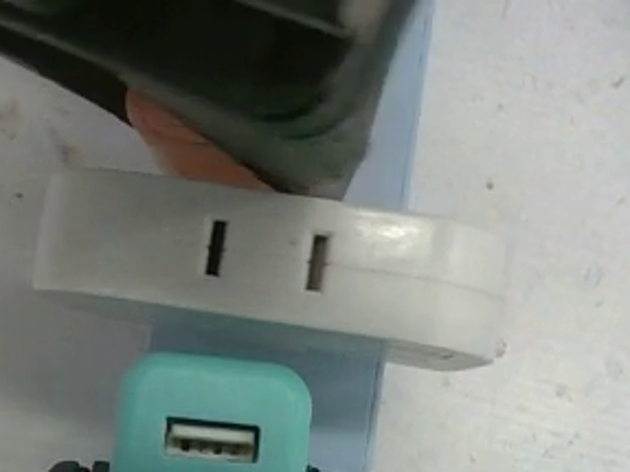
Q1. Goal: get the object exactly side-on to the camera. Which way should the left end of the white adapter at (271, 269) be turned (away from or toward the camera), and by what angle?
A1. 0°.

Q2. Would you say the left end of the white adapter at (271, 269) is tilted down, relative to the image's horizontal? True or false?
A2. False.

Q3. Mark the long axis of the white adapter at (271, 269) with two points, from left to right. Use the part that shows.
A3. (41, 222) and (504, 317)

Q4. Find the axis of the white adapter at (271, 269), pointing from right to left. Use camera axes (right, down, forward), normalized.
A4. [-0.98, -0.21, -0.03]

